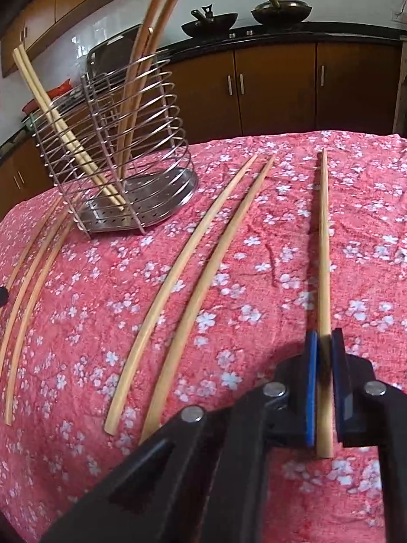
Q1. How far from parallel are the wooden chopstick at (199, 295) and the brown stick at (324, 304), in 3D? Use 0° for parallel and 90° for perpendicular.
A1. 9°

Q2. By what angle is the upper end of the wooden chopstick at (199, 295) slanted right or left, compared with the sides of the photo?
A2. 24° right

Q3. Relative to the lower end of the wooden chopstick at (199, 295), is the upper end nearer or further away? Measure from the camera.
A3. further away

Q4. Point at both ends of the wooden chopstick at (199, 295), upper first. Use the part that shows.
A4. (275, 156) and (147, 442)

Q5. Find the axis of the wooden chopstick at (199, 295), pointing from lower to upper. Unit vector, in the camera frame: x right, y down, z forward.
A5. x=0.40, y=-0.77, z=0.49

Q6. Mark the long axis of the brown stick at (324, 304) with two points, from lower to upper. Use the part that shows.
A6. (324, 457) and (324, 148)

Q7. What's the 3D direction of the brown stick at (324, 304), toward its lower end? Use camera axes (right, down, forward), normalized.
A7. x=-0.28, y=0.77, z=-0.58

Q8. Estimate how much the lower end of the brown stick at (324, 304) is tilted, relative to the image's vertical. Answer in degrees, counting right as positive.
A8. 0

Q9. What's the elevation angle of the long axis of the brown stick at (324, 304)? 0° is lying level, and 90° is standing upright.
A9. 0°

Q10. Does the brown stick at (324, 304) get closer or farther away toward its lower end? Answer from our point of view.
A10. closer

